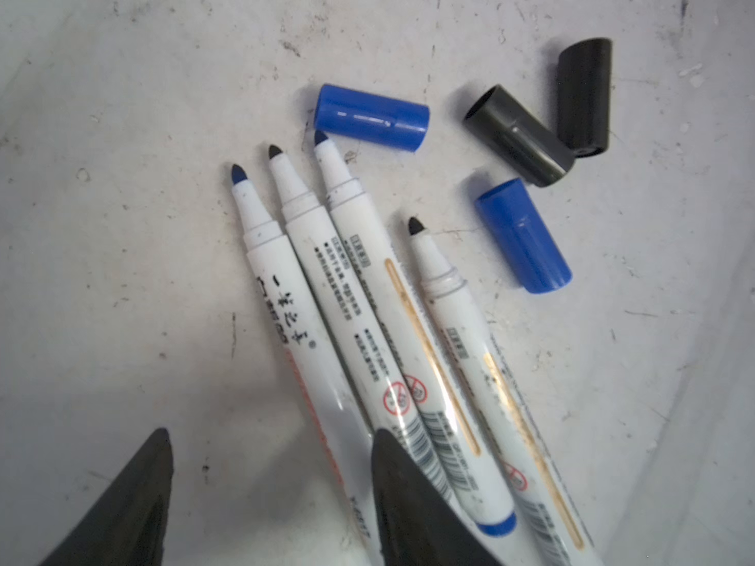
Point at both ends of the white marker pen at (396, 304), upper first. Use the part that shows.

(316, 132) and (502, 536)

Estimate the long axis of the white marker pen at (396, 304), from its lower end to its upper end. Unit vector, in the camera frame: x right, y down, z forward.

x=-0.42, y=-0.90, z=-0.14

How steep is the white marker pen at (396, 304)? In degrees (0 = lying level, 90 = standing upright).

1 deg

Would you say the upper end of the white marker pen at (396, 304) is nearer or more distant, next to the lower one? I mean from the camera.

nearer

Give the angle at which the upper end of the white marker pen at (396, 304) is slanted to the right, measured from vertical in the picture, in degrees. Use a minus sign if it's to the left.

-25

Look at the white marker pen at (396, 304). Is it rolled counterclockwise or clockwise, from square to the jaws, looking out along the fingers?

counterclockwise

